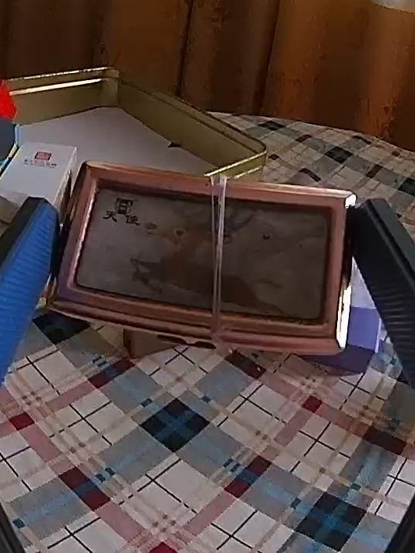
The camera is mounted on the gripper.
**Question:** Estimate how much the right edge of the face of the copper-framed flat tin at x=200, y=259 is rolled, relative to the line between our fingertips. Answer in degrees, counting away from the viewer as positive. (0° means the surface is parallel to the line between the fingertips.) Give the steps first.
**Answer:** Normal (right, down, forward): x=-0.05, y=-0.19, z=-0.98
Line between the fingertips: x=1.00, y=0.00, z=0.01
Result: -4

